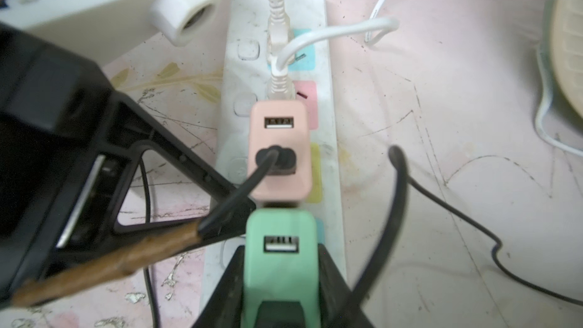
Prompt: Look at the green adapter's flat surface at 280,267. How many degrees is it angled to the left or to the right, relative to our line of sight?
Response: 1° to the right

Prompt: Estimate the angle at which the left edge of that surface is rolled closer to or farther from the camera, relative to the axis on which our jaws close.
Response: 1° closer to the camera

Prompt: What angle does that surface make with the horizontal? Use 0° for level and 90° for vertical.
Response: 1°

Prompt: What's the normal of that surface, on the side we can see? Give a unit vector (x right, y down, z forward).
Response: (0.07, -0.19, -0.98)

